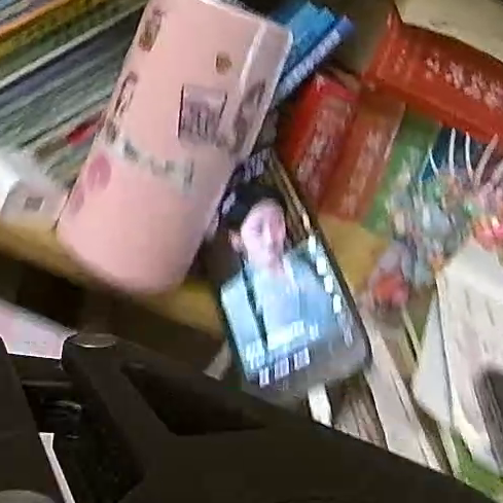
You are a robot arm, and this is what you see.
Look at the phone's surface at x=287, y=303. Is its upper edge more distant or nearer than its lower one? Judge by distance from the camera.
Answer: more distant
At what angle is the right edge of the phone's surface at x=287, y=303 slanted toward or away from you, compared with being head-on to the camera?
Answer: toward by 13°
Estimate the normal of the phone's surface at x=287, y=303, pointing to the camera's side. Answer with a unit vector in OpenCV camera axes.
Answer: [-0.26, -0.40, -0.88]
